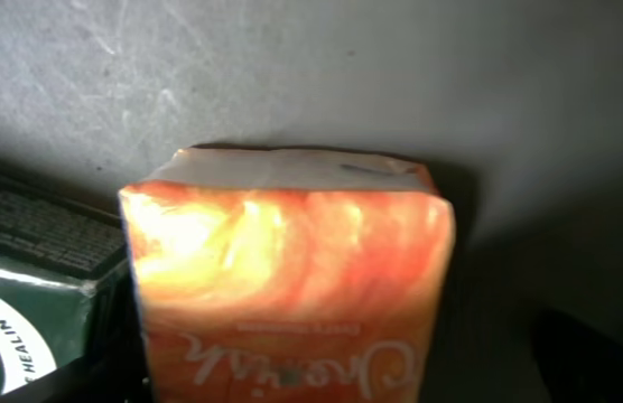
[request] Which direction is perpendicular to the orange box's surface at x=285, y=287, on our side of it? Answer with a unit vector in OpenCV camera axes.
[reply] (-0.08, 0.27, -0.96)
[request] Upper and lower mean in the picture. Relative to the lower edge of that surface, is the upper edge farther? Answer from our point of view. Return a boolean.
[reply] false
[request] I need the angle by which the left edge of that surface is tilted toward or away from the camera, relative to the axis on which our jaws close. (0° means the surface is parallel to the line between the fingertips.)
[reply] toward the camera by 3 degrees
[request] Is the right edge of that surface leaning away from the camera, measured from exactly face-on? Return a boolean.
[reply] false
